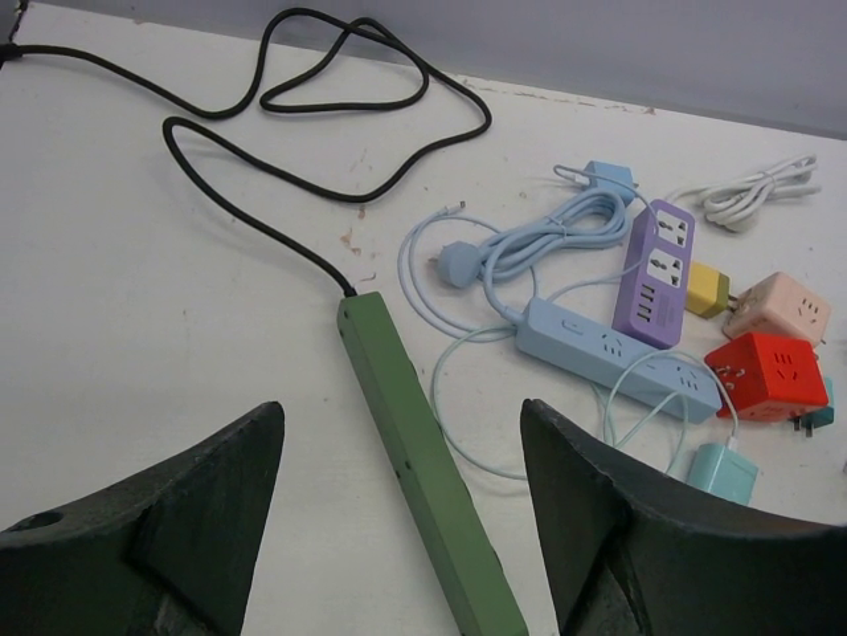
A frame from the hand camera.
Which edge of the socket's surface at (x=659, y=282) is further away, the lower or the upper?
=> Upper
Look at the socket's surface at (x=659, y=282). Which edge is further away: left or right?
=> Right
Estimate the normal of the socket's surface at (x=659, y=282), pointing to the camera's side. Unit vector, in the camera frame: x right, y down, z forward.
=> [0.21, -0.43, -0.88]
